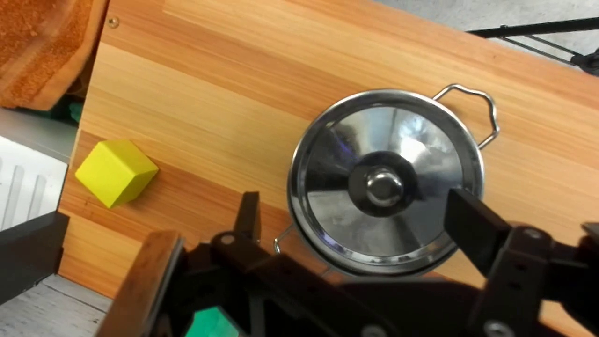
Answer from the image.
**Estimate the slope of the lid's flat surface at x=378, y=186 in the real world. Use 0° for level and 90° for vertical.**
2 degrees

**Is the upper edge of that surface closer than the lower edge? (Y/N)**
Y

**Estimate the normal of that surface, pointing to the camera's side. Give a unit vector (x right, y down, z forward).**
x=-0.13, y=0.16, z=-0.98

